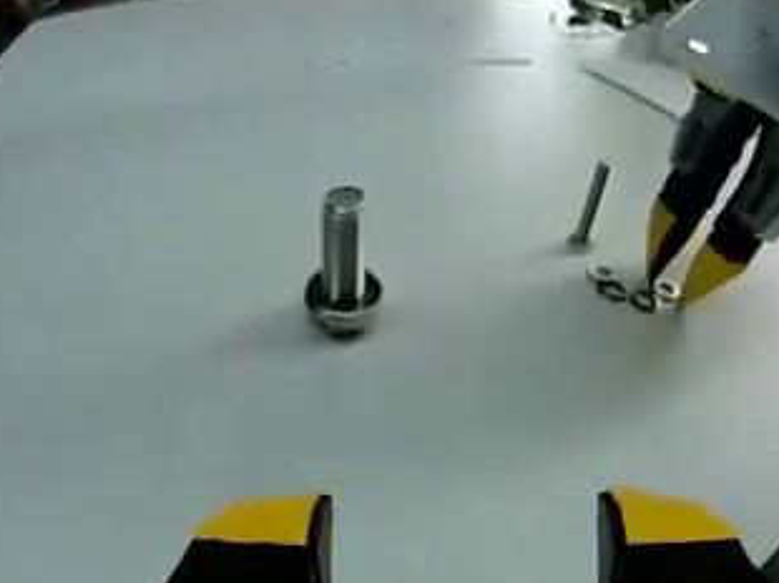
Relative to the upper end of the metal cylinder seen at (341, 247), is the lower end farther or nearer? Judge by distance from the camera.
farther

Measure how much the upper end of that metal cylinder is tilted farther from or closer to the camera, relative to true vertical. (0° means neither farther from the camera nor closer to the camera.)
farther by 3°

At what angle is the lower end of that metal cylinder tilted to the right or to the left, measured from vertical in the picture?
right by 2°

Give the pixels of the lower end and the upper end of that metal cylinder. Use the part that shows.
(344, 308) and (339, 187)

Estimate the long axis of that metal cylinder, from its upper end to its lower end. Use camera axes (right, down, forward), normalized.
[-0.02, 0.78, 0.62]

